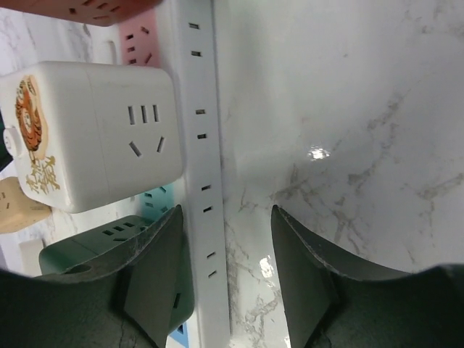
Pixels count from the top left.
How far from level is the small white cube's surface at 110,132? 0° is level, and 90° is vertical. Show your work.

Normal (right, down, forward): x=0.79, y=0.10, z=-0.60
Up: x=-0.62, y=0.21, z=-0.75
Result: 89 degrees

